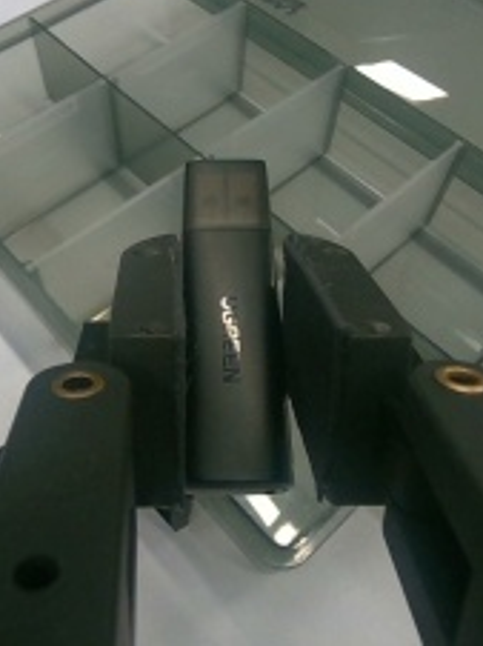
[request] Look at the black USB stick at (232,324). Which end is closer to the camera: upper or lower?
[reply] Lower.
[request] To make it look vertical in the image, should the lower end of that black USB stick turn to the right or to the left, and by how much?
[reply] Turn it left by 2°.
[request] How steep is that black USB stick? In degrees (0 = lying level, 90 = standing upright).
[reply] 0°.
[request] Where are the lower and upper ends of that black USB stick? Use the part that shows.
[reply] (239,490) and (225,159)
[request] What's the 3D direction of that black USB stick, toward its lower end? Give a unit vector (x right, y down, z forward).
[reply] (0.04, 0.88, -0.48)
